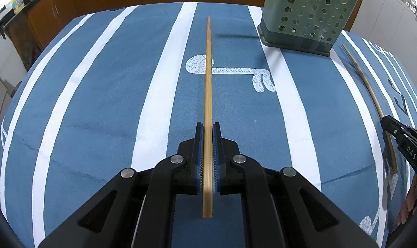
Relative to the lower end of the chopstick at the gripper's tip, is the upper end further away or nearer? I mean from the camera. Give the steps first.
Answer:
Ends: upper (208, 16); lower (208, 218)
Axis, lower to upper (right, down, forward): [0.00, -0.88, 0.48]
Result: further away
